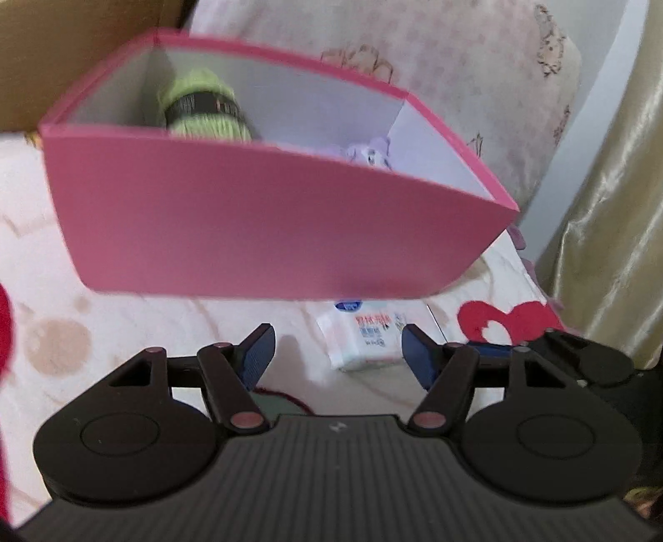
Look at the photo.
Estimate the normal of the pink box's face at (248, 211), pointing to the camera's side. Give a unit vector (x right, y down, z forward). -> x=0.23, y=0.80, z=-0.55
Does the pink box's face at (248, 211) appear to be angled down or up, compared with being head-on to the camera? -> Down
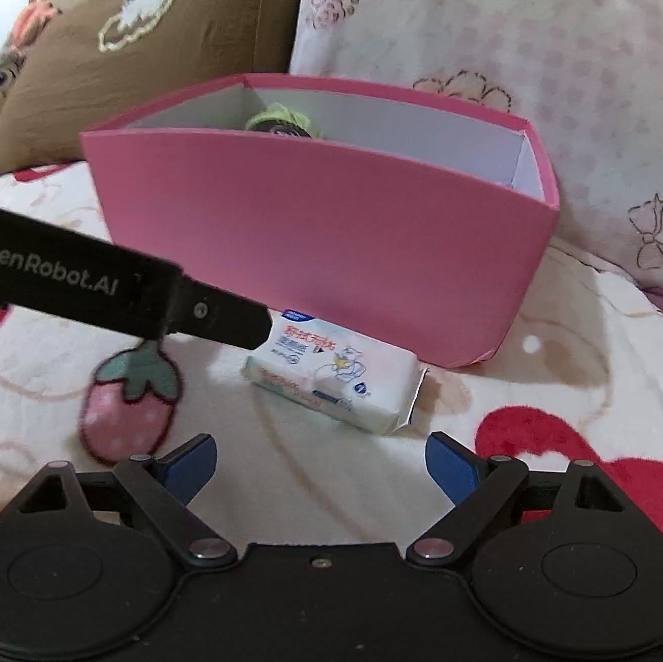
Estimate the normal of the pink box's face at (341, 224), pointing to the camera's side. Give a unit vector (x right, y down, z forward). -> x=-0.40, y=0.65, z=-0.65
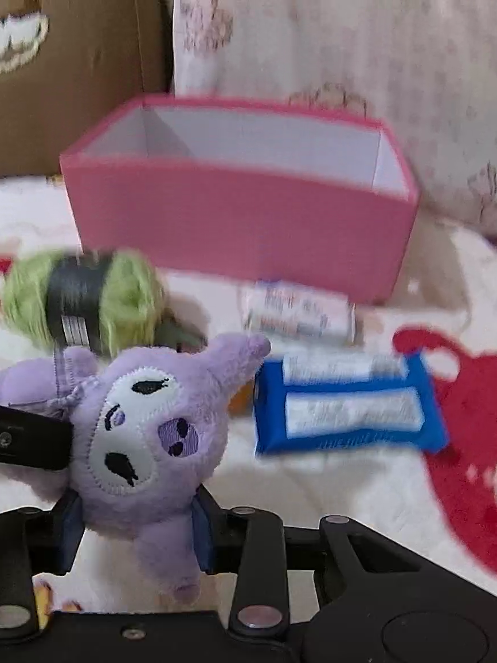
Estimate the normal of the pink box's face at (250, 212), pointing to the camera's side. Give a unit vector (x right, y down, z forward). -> x=-0.18, y=0.70, z=-0.69
